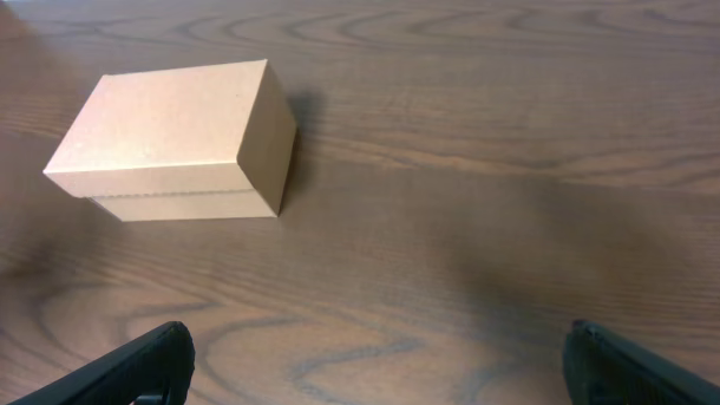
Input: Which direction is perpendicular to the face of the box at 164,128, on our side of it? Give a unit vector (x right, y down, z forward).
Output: x=-0.19, y=-0.53, z=-0.83
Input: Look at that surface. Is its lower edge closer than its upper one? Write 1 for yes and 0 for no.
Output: 1
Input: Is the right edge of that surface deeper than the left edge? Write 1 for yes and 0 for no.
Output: 0
